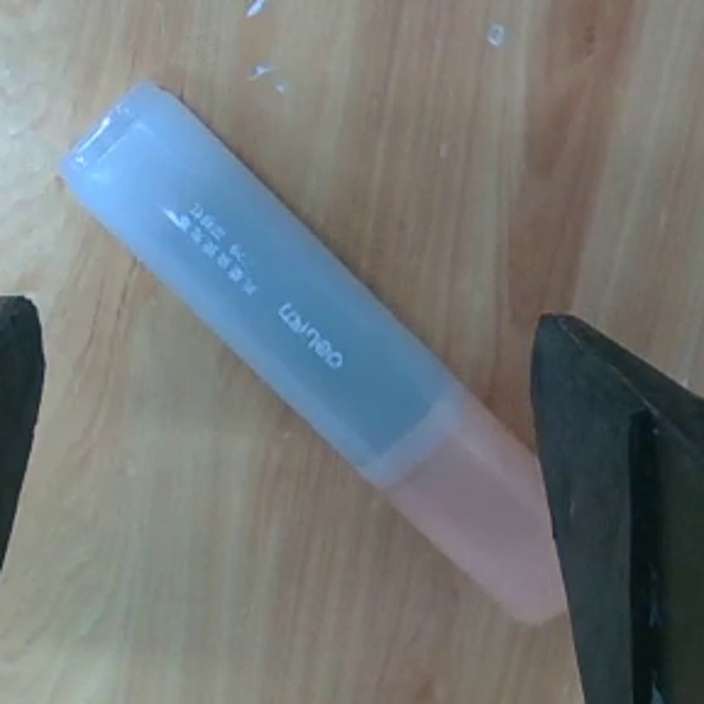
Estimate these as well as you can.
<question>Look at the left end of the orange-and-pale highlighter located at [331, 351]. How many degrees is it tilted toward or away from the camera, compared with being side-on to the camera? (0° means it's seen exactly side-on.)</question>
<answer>16 deg toward</answer>
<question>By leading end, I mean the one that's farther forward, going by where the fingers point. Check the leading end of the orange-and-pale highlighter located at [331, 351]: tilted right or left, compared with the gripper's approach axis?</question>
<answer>left</answer>
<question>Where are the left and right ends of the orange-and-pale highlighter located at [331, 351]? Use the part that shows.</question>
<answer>[98, 122] and [578, 593]</answer>
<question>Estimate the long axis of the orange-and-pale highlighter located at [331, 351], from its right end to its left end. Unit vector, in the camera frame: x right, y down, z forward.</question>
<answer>[-0.69, -0.68, -0.26]</answer>
